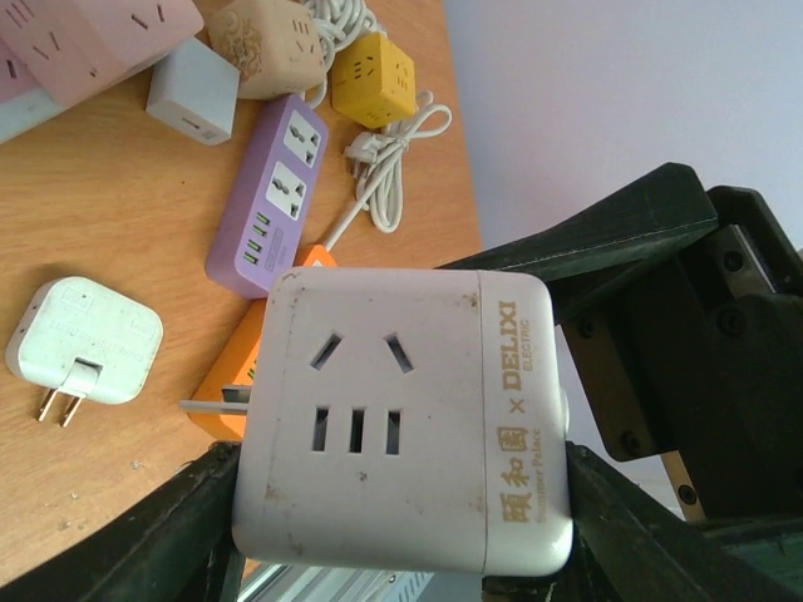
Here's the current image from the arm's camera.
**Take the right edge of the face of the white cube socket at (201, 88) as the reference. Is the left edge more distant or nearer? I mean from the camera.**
Nearer.

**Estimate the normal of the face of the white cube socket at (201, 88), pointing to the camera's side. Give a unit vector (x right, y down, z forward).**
(0.84, -0.05, -0.55)

